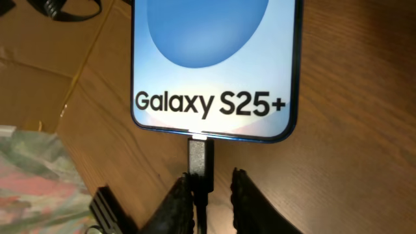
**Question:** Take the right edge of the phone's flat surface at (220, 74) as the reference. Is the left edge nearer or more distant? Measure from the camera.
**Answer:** More distant

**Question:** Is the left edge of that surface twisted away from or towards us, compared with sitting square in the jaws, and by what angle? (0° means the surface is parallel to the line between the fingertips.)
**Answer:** Away by 24°

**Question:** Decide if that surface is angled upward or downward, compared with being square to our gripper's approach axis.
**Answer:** Up

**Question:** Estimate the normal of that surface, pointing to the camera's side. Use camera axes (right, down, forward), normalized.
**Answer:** [-0.40, 0.06, -0.91]

